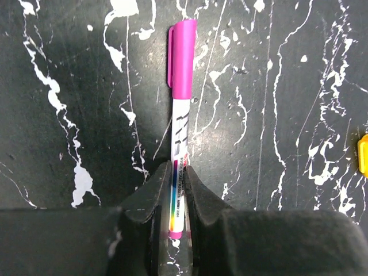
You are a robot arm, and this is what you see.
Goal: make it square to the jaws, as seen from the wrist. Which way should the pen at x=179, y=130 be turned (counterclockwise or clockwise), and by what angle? turn it 2° CCW
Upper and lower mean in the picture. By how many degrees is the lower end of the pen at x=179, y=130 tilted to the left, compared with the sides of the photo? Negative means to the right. 2
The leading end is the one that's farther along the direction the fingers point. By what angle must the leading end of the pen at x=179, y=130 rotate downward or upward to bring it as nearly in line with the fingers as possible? turn it 57° down
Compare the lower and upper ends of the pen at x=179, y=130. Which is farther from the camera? lower
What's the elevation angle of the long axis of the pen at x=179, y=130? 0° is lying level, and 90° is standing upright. 1°
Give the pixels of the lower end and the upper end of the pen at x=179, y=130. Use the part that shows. x=176, y=238 and x=183, y=19
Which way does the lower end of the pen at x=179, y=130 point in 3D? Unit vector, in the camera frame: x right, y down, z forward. x=-0.04, y=0.96, z=0.28
